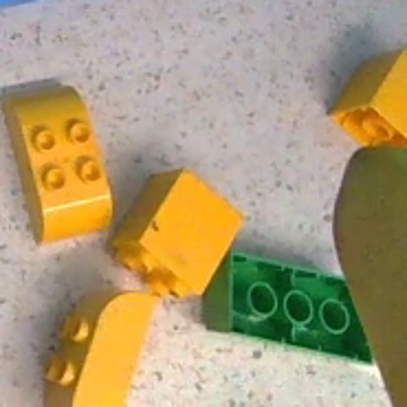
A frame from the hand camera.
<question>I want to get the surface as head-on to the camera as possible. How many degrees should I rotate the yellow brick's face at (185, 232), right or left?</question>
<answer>turn it left by 26°</answer>
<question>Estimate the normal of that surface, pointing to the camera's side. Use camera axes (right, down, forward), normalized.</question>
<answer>x=0.46, y=-0.09, z=-0.88</answer>
